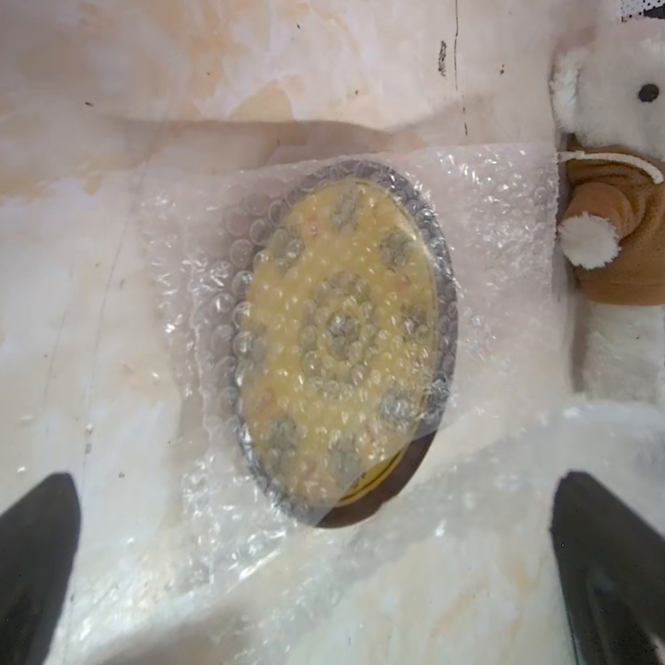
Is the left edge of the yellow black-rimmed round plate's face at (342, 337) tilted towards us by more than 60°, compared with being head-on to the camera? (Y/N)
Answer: N
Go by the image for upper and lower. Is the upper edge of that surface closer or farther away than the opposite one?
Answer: closer
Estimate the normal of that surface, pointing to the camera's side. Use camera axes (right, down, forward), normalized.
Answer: [0.70, 0.10, -0.71]
